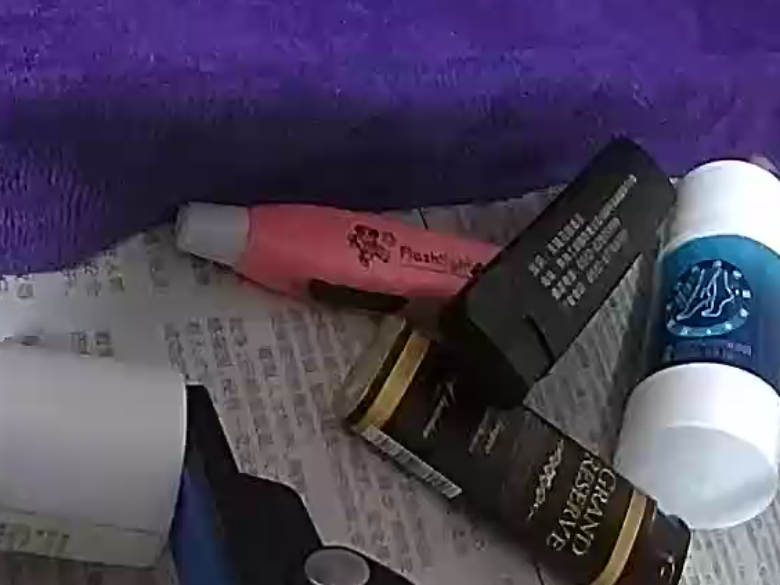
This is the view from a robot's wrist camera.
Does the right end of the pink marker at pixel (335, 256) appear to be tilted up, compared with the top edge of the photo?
No
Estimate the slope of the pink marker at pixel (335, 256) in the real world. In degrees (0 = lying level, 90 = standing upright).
3°
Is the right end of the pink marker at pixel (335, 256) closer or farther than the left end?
Farther
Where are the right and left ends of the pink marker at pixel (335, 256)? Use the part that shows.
(493, 279) and (175, 232)
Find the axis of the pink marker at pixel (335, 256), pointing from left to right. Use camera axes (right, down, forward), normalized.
(0.92, 0.13, 0.37)
